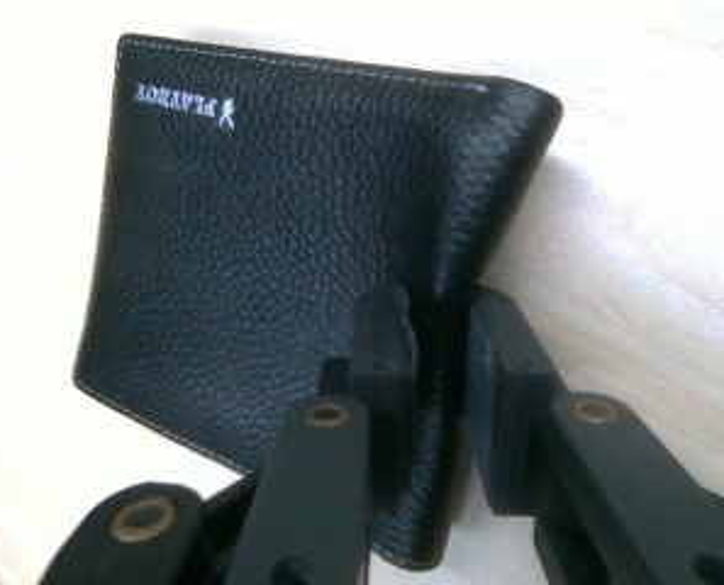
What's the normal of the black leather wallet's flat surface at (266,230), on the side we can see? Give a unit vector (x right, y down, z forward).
x=-0.40, y=0.08, z=-0.91
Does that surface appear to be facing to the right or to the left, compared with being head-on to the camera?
left
